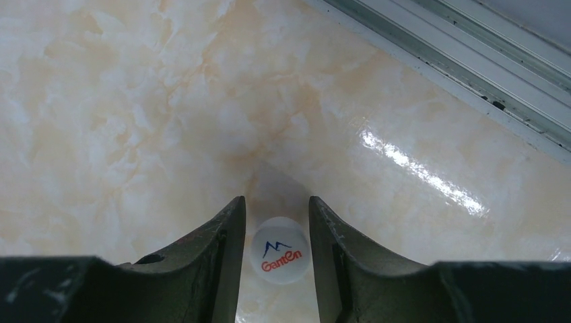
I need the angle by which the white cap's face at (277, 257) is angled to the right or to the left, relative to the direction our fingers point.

To the left by 7 deg

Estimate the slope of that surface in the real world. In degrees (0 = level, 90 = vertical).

8 deg

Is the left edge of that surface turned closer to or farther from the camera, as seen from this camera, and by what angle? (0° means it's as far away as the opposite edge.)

Farther from the camera by 7 deg

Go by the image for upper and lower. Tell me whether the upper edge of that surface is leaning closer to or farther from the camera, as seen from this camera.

Closer to the camera

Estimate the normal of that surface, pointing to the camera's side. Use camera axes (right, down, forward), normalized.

x=-0.08, y=0.15, z=-0.99

